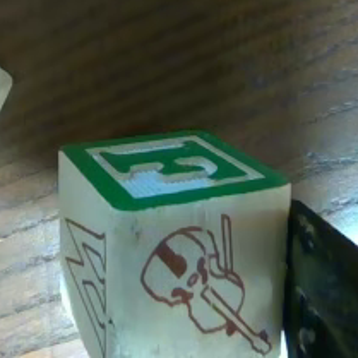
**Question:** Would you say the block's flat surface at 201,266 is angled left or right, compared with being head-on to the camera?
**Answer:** right

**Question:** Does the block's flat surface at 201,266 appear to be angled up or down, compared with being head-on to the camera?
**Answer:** down

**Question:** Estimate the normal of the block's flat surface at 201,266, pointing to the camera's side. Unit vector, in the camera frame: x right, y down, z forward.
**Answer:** (0.35, 0.27, -0.90)

